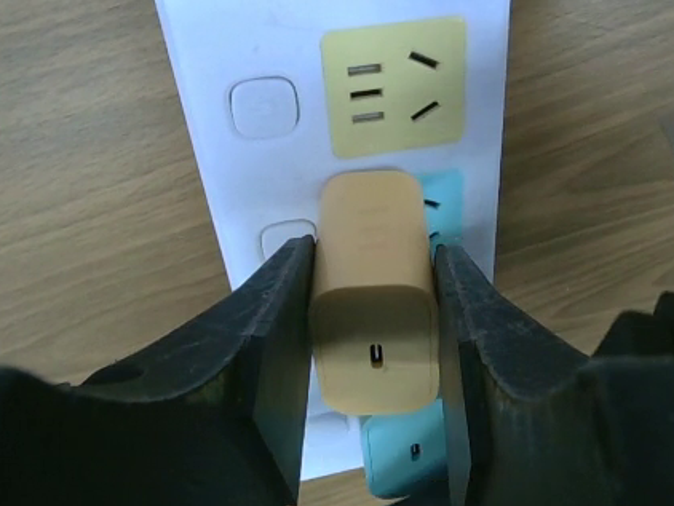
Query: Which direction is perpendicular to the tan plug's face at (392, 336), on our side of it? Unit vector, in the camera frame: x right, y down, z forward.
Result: x=-0.02, y=0.55, z=-0.84
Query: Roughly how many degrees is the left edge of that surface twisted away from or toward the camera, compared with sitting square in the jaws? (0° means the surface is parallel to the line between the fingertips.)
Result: toward by 4 deg
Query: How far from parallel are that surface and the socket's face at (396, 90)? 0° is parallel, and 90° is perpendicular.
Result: 11 deg
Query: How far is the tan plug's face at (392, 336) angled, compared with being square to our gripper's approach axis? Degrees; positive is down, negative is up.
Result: -24
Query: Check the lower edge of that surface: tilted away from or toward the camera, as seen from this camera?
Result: away
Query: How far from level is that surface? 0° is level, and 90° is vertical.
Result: 12 deg
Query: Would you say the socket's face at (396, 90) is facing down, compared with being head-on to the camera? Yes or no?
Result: yes
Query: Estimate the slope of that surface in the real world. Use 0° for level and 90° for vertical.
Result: 4 deg
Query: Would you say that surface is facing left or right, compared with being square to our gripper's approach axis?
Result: right
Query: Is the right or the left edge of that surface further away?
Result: right
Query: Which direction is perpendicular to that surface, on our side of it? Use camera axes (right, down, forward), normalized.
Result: x=0.08, y=0.66, z=-0.74
